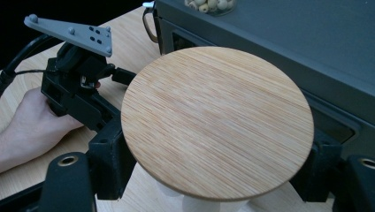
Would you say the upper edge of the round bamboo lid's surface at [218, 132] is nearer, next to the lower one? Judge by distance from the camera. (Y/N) N
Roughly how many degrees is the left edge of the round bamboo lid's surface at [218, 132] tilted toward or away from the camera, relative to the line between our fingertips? Away by 1 degree.
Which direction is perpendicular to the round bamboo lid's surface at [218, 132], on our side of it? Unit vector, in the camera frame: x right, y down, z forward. (0.00, -0.56, -0.83)
